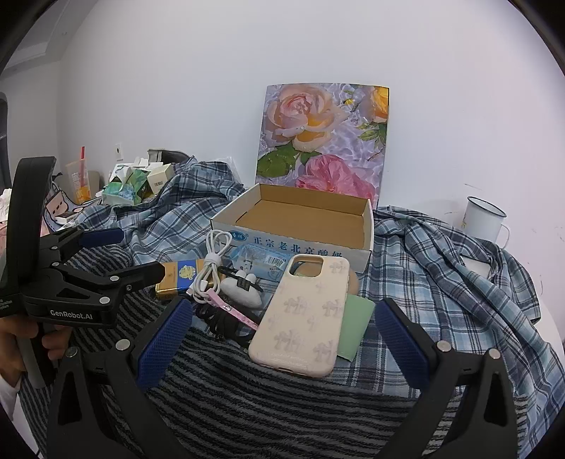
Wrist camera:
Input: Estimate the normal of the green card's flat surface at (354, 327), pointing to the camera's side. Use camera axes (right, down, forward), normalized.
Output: (-0.06, -0.74, -0.67)
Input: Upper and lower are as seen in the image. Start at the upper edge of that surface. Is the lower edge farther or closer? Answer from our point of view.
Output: closer
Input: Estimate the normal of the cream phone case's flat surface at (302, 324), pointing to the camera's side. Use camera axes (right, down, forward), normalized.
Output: (-0.11, -0.86, -0.50)
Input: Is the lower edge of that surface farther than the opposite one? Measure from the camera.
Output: no
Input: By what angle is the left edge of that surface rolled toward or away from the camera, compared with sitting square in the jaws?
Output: away from the camera by 7°
